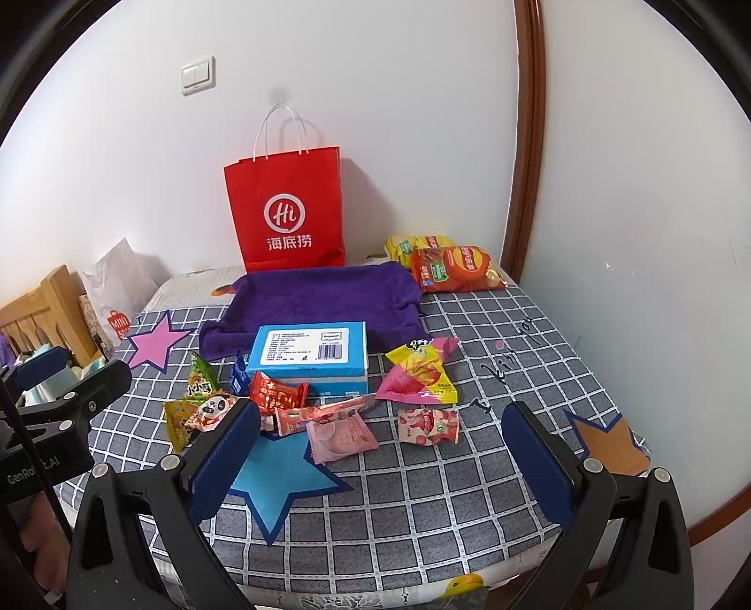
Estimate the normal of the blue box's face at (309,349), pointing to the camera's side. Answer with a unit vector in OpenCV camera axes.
[-0.01, -0.78, -0.62]
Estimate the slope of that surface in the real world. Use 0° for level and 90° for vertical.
3°
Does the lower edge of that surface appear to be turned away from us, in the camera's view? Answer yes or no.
no
